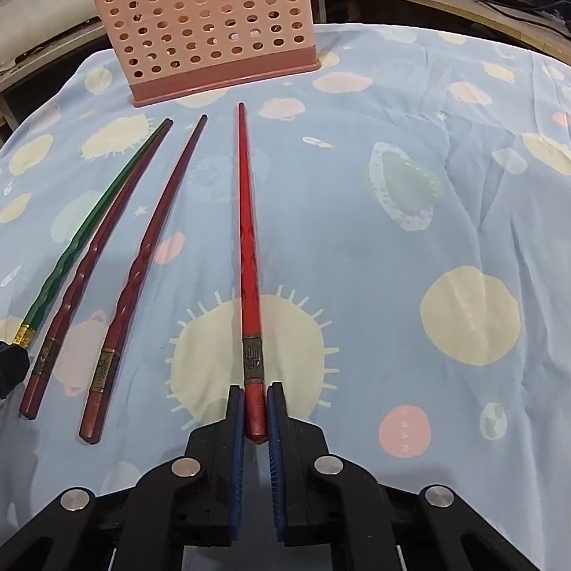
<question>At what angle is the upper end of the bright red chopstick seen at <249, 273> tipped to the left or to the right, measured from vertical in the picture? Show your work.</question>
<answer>Ends: upper <241, 103>; lower <257, 444>
Result: left by 3 degrees</answer>
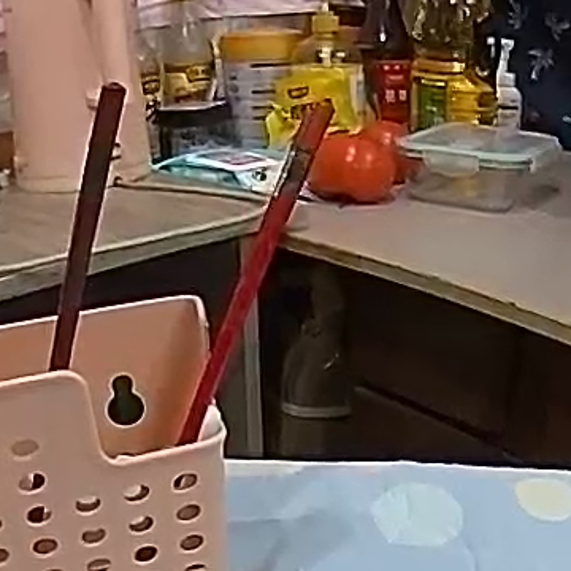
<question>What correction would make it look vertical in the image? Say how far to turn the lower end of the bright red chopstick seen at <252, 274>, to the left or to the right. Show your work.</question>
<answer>Ends: lower <183, 447>; upper <324, 103>
Result: turn it right by 22 degrees</answer>
